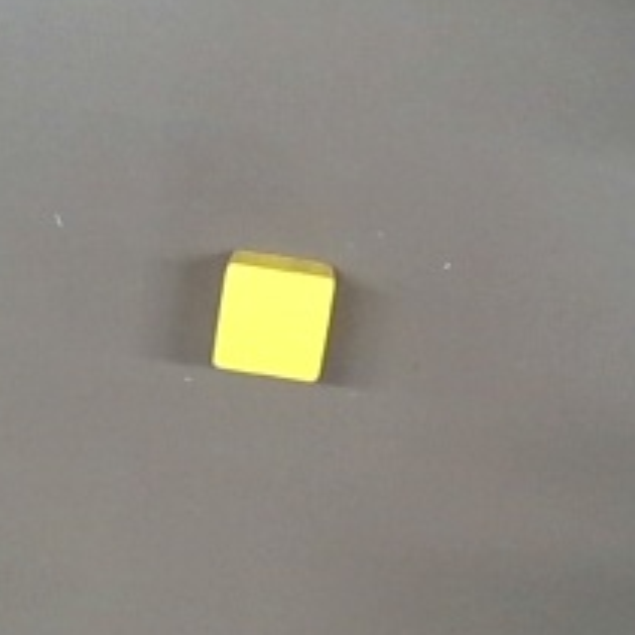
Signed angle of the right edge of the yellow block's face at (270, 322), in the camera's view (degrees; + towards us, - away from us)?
3
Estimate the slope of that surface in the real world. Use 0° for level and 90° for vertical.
1 deg
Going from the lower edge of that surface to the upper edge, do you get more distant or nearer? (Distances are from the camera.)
nearer
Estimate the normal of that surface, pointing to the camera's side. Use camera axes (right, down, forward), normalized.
x=0.00, y=0.20, z=-0.98
